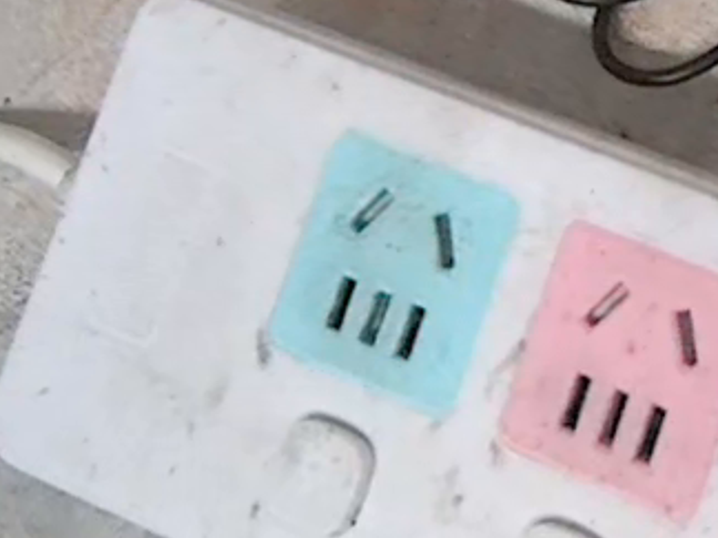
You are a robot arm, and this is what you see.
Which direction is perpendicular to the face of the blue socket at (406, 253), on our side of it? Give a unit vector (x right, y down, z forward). [-0.51, -0.06, -0.86]
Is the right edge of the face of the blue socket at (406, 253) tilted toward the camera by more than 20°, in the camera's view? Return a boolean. true
